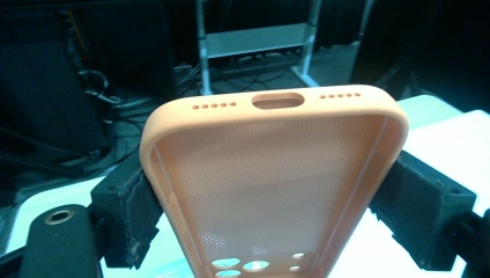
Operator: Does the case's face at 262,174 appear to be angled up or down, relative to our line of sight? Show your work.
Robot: Normal (right, down, forward): (0.09, 0.68, -0.73)
Result: Down.
